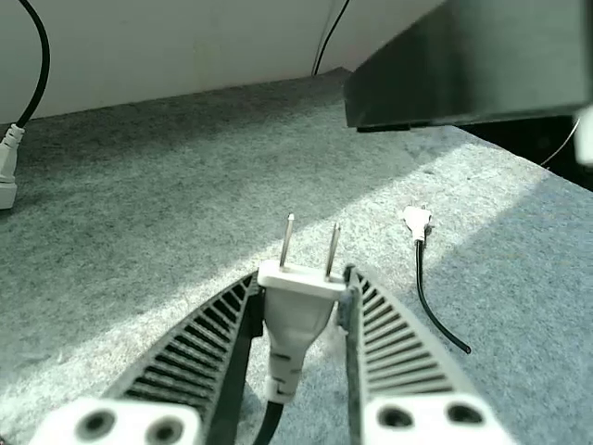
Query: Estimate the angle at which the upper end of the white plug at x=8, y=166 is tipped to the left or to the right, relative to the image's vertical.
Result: To the right by 3 deg.
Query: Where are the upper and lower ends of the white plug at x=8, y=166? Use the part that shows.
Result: x=11, y=124 and x=6, y=209
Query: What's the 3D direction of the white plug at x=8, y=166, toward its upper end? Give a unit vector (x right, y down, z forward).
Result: (0.09, -1.00, -0.05)
